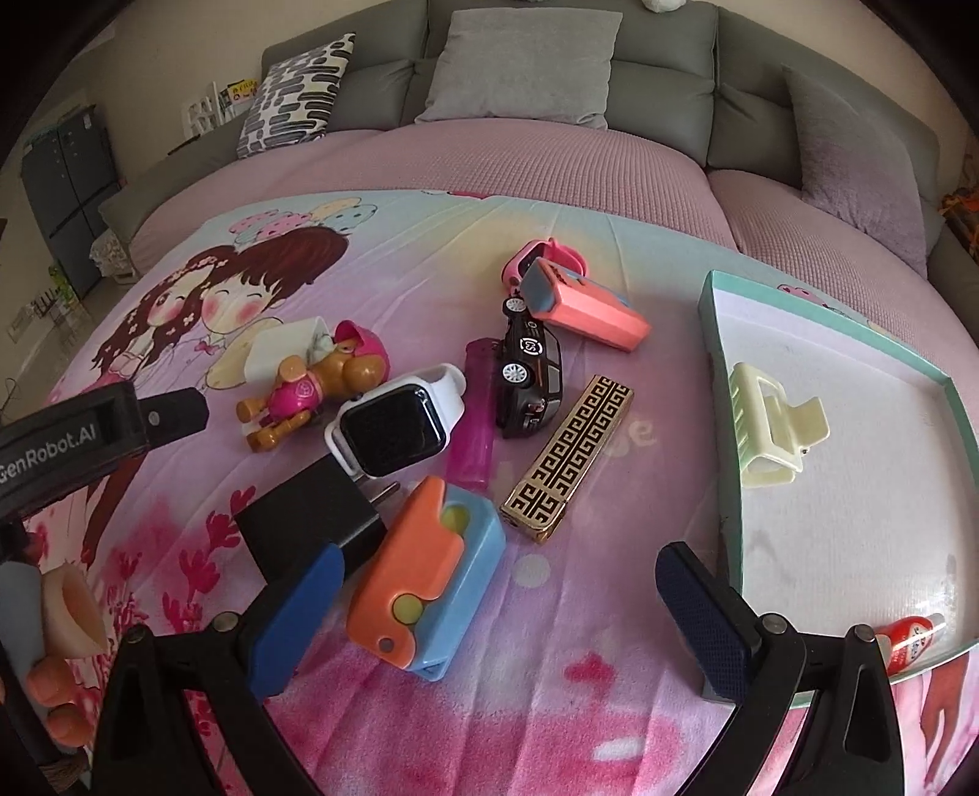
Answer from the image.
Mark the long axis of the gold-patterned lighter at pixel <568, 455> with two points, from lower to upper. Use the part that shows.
<518, 530> and <616, 379>
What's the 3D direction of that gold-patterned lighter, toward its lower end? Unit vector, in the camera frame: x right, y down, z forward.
(-0.58, 0.67, -0.46)
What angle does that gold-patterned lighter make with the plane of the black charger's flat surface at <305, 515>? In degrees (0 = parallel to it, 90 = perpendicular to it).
10°
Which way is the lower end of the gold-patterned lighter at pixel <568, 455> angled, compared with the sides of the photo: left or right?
left
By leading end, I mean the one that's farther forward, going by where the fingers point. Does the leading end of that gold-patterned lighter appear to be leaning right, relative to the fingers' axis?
yes
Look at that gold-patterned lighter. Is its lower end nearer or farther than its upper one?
nearer
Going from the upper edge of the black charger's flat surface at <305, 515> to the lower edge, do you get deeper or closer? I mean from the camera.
closer
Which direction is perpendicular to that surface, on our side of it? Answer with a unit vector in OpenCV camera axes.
(0.05, -0.70, -0.72)
